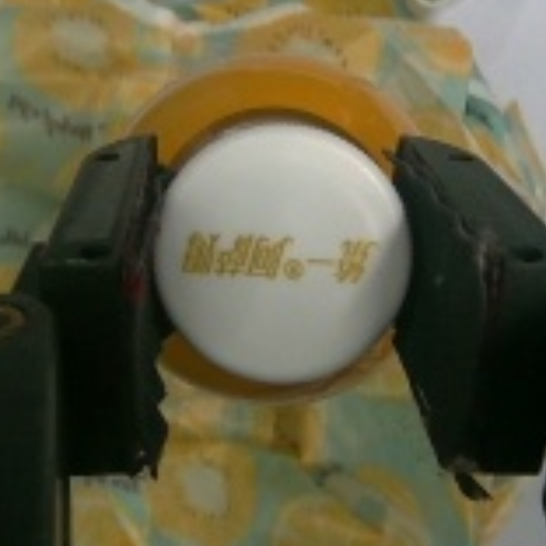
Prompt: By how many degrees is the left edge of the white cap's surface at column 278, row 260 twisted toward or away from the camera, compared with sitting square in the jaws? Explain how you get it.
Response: Normal (right, down, forward): (0.05, 0.19, -0.98)
Line between the fingertips: (1.00, -0.01, 0.09)
Result: away from the camera by 2°

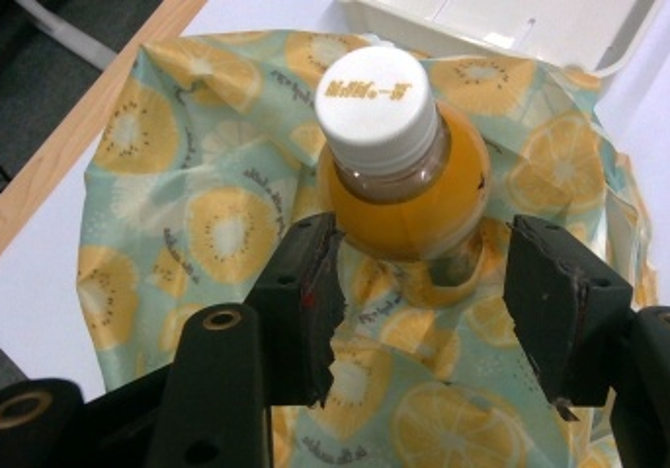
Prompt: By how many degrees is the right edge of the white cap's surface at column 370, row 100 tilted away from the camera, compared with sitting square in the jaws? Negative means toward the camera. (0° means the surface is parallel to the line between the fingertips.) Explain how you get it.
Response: Normal (right, down, forward): (-0.31, -0.26, -0.91)
Line between the fingertips: (0.99, 0.00, -0.12)
Result: -11

